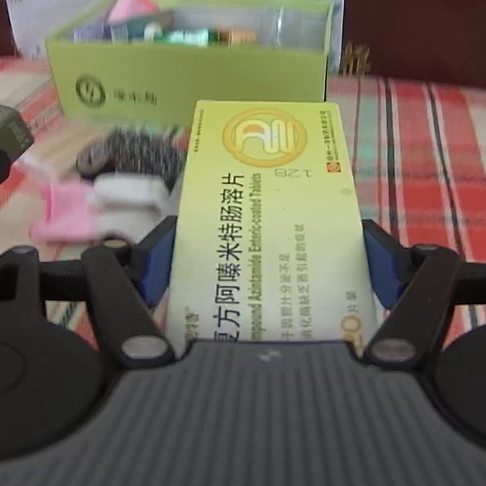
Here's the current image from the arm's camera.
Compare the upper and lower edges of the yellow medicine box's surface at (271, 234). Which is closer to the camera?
lower

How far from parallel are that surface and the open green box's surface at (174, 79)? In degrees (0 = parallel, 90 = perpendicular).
81 degrees

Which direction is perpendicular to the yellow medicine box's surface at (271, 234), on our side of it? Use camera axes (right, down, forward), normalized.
x=-0.03, y=-0.50, z=-0.86

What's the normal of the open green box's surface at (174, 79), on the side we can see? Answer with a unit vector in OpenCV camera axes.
x=-0.21, y=0.76, z=-0.61

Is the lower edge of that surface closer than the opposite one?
nope

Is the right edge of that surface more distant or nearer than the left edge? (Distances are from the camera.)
nearer

